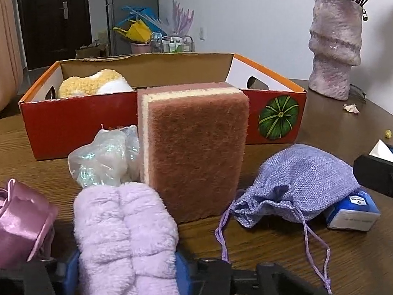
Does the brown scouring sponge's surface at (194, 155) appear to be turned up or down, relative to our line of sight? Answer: down
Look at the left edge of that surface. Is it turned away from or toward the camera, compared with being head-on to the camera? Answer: toward the camera
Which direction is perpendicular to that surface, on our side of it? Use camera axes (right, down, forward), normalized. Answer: [0.44, 0.45, -0.78]
